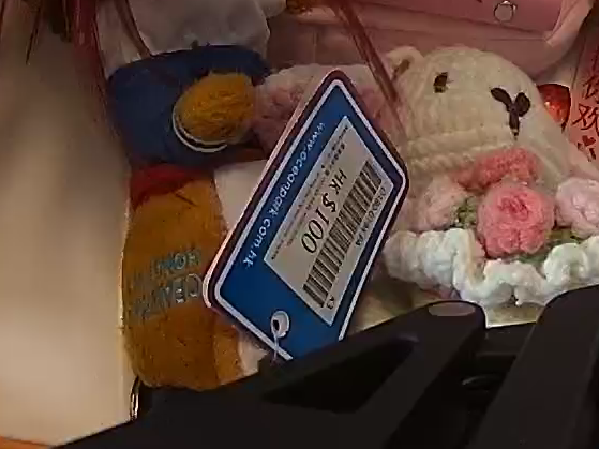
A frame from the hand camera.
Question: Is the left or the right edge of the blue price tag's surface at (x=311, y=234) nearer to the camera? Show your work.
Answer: Normal (right, down, forward): [0.67, 0.02, -0.74]
Result: The left edge

